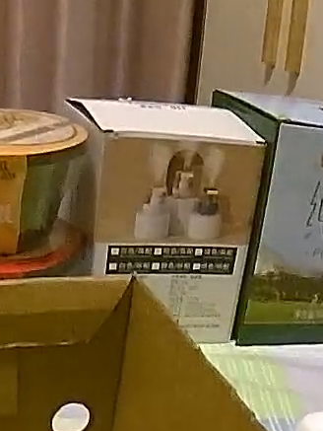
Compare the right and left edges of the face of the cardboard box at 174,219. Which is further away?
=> Right.
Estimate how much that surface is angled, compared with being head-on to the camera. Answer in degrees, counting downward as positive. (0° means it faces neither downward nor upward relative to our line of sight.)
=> 21
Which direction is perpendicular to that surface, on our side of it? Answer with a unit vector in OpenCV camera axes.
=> [0.31, 0.34, -0.89]
